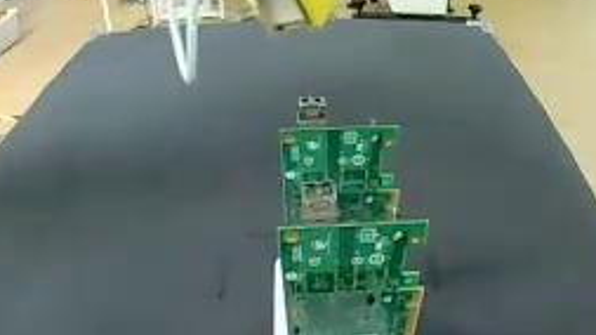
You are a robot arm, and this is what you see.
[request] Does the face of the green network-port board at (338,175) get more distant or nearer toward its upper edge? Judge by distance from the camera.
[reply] Nearer.
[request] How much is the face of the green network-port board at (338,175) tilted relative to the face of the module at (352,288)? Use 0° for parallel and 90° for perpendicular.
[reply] 5 degrees.
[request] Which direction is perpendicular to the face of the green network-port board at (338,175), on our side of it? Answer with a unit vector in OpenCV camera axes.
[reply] x=-0.01, y=0.59, z=-0.81
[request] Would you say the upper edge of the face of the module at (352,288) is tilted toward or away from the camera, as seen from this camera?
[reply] Toward the camera.
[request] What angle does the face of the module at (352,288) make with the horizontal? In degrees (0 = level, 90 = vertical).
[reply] 86 degrees.
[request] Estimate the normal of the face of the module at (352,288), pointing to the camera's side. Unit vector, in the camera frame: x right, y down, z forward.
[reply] x=-0.07, y=0.55, z=-0.83
